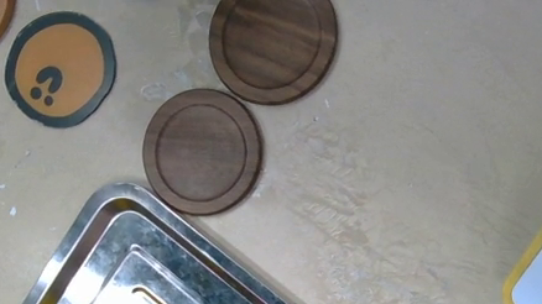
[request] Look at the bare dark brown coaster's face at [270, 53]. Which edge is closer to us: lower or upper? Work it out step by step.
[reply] Normal (right, down, forward): (-0.19, -0.18, -0.96)
Result: the lower edge
